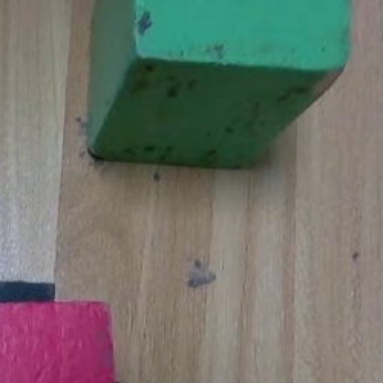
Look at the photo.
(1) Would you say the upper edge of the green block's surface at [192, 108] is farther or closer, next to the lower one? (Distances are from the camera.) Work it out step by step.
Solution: Normal (right, down, forward): x=0.07, y=0.86, z=-0.51
Result: Closer.
